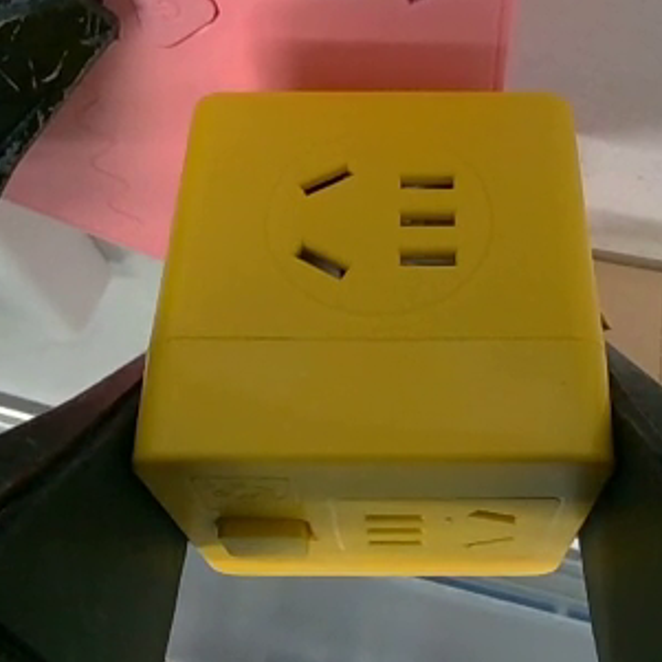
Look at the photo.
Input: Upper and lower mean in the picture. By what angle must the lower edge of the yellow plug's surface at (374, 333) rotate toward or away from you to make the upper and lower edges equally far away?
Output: Turn it 26° away from me.
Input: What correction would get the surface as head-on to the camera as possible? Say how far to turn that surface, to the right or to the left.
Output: Turn it 2° to the right.
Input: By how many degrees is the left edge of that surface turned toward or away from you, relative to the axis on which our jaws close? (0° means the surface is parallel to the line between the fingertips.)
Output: 1° toward me.
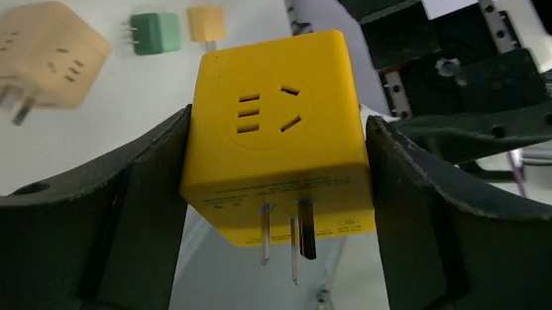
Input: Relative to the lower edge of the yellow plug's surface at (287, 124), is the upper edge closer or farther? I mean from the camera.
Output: Farther.
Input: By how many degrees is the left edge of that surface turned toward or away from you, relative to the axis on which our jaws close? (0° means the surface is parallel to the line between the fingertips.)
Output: 9° away from me.
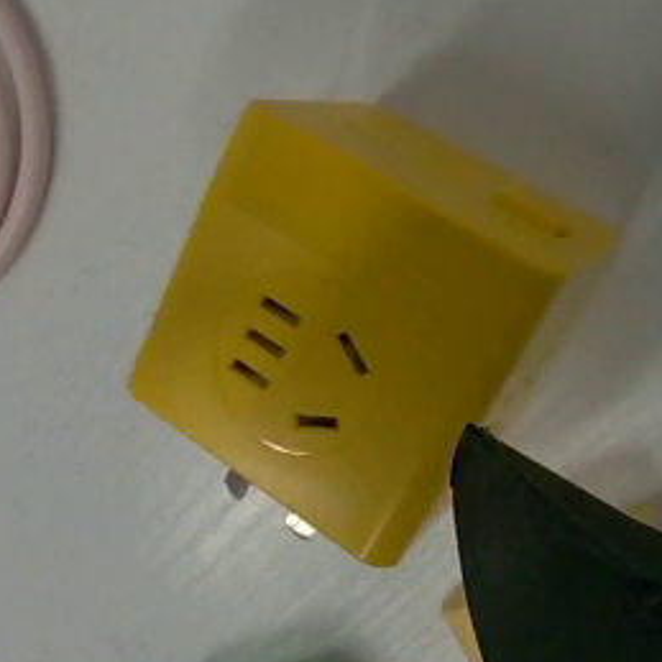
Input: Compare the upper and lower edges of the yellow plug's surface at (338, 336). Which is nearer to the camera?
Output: The upper edge.
